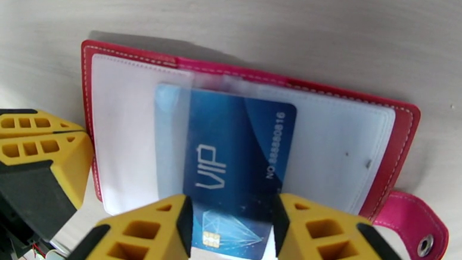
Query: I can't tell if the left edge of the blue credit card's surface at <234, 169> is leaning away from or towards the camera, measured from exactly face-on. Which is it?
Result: away
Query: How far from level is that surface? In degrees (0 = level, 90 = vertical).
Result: 3°
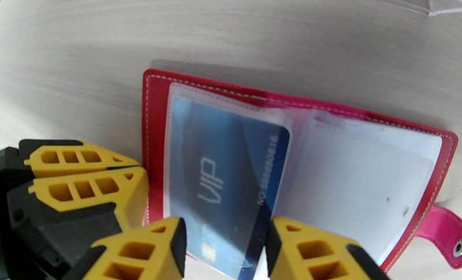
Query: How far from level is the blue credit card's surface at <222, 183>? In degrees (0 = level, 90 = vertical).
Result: 10°
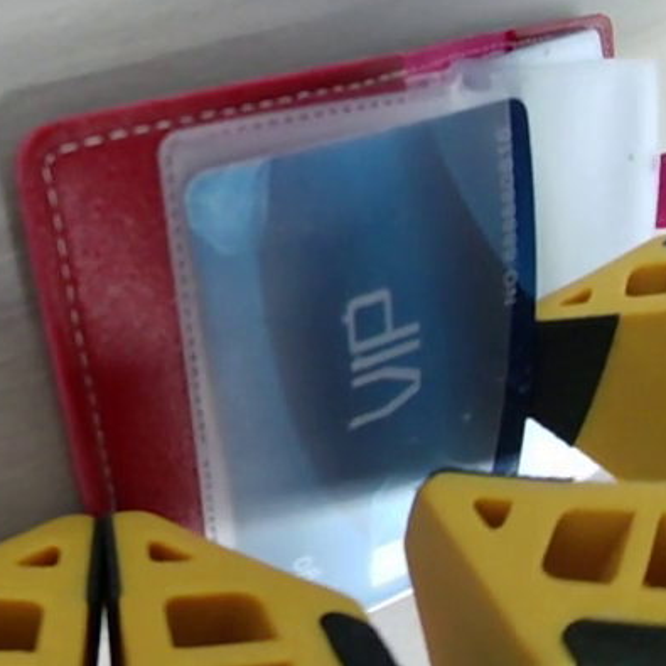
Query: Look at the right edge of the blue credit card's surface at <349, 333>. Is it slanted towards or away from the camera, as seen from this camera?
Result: away
